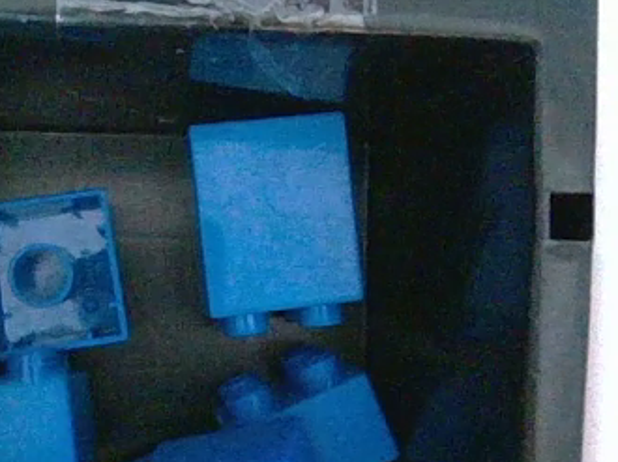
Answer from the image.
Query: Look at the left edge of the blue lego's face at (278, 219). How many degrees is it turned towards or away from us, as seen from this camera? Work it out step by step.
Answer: Normal (right, down, forward): (0.16, -0.04, -0.99)
Result: Towards us by 7°
